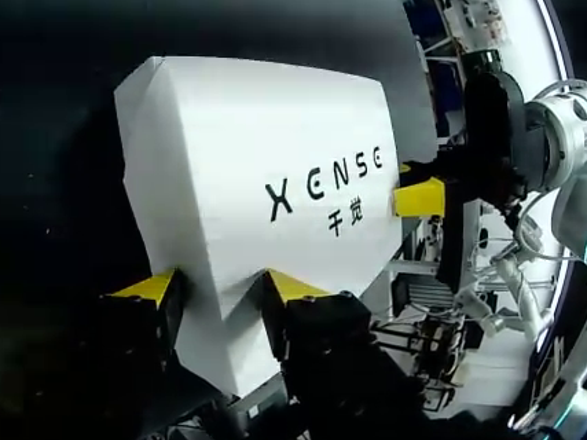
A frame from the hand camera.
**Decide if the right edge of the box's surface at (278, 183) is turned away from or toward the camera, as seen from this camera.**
away

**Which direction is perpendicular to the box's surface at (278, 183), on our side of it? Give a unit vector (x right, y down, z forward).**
x=0.76, y=0.07, z=-0.64

